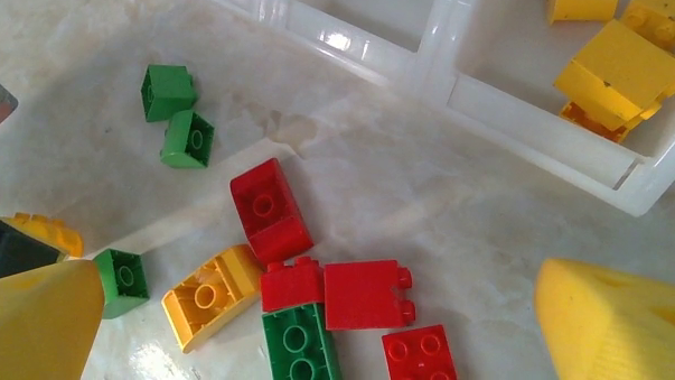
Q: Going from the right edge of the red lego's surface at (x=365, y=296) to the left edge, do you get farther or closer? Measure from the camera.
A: farther
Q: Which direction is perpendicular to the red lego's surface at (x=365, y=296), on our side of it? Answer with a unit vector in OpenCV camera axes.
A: x=-0.22, y=-0.27, z=-0.94
